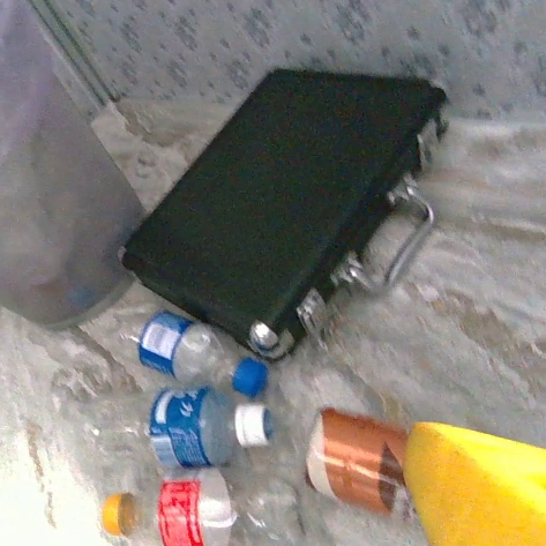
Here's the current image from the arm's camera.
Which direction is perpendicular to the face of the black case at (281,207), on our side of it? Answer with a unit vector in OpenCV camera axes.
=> (-0.28, -0.52, -0.81)
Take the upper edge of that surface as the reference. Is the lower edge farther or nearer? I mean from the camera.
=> nearer
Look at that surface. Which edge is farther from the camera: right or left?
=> left
